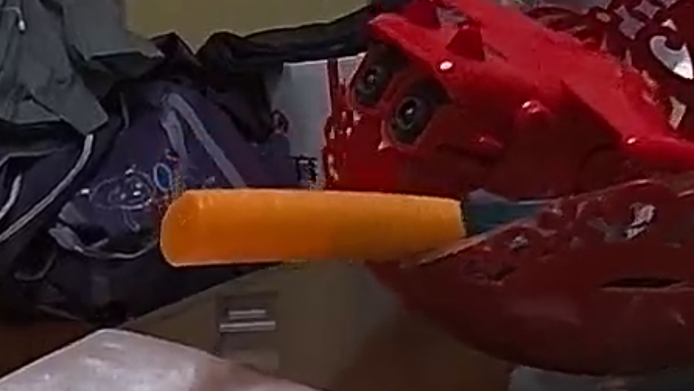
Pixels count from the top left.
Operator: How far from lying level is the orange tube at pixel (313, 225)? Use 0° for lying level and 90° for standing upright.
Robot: 11°
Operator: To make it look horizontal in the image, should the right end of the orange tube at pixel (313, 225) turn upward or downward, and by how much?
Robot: Turn it upward by 1°
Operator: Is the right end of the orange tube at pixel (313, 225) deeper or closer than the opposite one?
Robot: Deeper
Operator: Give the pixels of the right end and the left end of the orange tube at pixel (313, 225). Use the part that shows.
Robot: (464, 232) and (162, 228)
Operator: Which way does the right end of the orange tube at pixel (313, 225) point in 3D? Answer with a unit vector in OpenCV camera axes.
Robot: [0.86, 0.05, 0.51]
